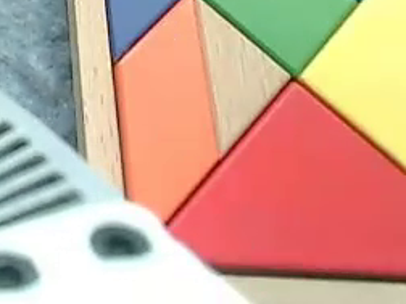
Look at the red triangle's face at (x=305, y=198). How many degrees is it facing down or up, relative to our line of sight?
12° up.
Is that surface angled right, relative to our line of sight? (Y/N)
Y
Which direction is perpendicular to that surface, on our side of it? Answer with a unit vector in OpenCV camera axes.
(0.36, -0.22, -0.91)
